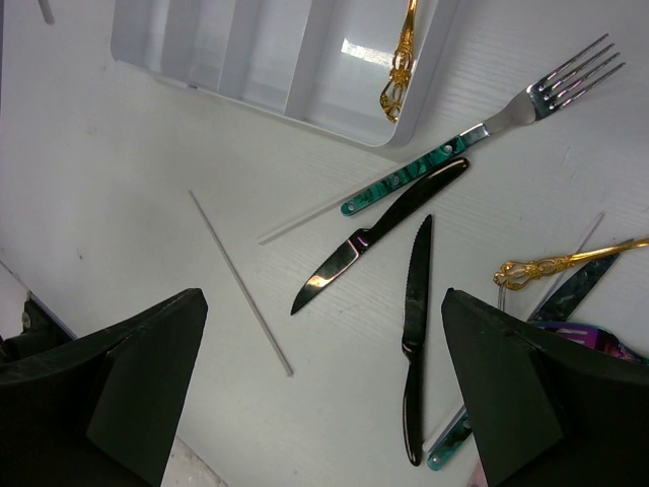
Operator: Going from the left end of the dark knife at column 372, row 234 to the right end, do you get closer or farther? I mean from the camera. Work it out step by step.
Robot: Ends: right column 464, row 156; left column 286, row 307
Axis, left to right (right, down, forward): [0.64, -0.58, -0.50]
Result: closer
